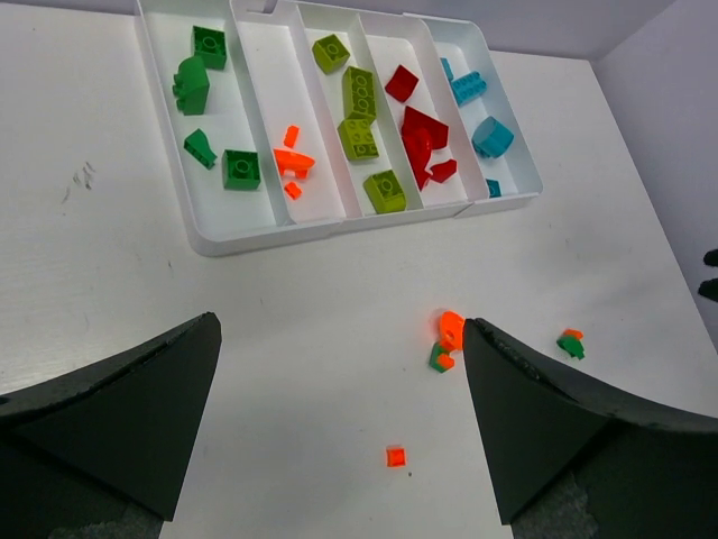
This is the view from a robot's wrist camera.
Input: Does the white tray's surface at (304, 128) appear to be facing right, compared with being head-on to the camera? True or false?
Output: True
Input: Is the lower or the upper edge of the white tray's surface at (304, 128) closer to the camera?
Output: Lower
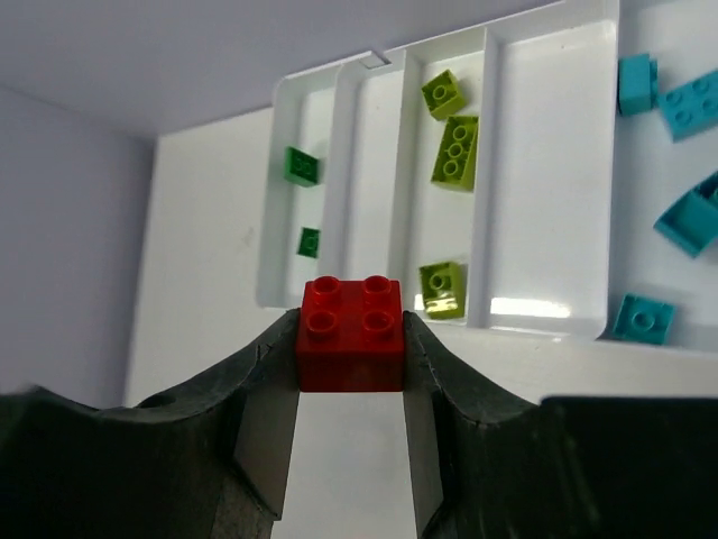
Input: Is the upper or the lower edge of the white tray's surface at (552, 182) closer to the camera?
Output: Lower
